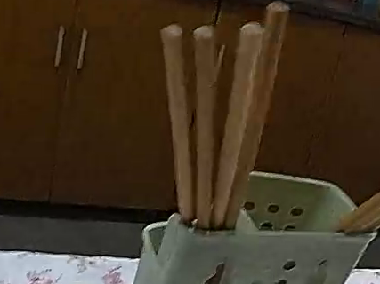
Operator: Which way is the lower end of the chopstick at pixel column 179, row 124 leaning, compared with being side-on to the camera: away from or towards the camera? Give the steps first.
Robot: Ends: lower column 186, row 224; upper column 170, row 24
Axis, upper to lower (right, down, forward): x=0.04, y=0.69, z=0.73
Result: Away from the camera.
